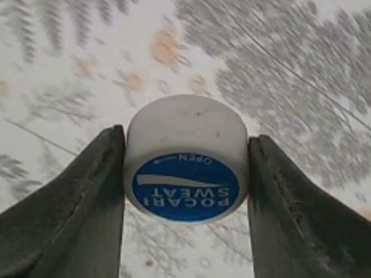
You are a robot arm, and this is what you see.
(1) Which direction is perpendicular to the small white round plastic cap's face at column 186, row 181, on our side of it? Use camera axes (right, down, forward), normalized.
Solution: x=-0.03, y=0.65, z=-0.76
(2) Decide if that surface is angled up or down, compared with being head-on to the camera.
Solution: Down
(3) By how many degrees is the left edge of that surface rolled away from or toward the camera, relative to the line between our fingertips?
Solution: 1 deg away
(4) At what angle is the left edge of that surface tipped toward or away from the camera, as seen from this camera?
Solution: 2 deg away
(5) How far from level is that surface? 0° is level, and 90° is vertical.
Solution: 30 deg
